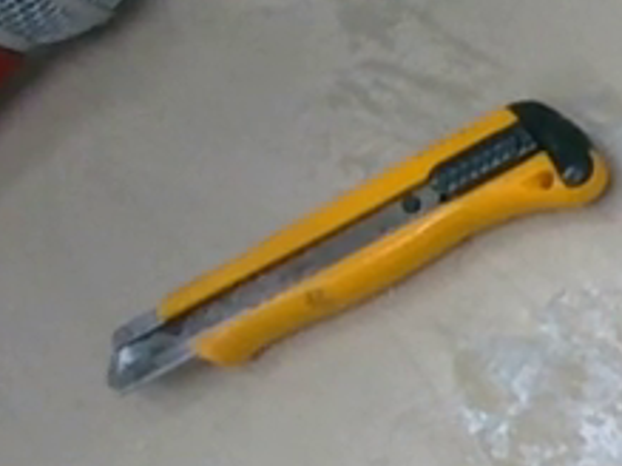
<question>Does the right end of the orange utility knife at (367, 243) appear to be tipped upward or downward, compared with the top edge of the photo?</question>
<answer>Up.</answer>
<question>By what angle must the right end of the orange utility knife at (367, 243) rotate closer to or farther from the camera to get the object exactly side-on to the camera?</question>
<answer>Turn it farther from the camera by 23 deg.</answer>
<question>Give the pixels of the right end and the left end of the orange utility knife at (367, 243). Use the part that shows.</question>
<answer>(583, 127) and (108, 381)</answer>
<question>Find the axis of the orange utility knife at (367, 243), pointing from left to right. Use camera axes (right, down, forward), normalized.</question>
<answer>(0.77, -0.50, -0.40)</answer>
